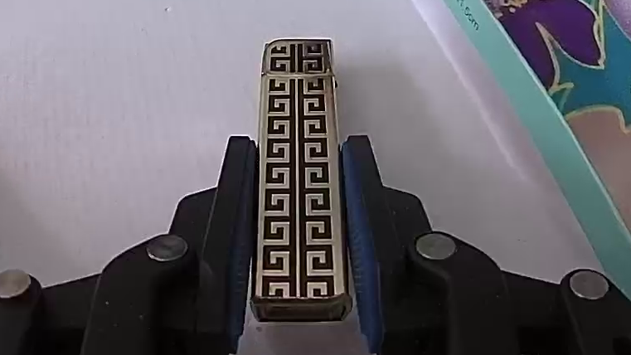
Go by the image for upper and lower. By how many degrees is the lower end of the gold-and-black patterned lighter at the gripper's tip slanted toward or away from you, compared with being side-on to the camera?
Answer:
37° toward
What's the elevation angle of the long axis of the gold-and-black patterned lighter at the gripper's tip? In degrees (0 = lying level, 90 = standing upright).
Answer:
15°
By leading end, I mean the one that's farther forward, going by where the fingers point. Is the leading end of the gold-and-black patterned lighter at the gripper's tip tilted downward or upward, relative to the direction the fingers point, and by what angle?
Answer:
23° up
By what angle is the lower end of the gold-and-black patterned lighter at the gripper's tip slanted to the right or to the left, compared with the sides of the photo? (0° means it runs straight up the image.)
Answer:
2° right
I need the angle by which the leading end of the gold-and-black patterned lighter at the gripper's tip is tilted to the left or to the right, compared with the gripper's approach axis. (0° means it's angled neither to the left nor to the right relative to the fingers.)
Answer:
1° left
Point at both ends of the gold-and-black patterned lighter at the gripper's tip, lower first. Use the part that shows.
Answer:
(302, 321) and (293, 39)
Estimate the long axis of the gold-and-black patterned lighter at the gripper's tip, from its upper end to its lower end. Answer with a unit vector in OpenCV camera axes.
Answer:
x=0.05, y=0.83, z=-0.56
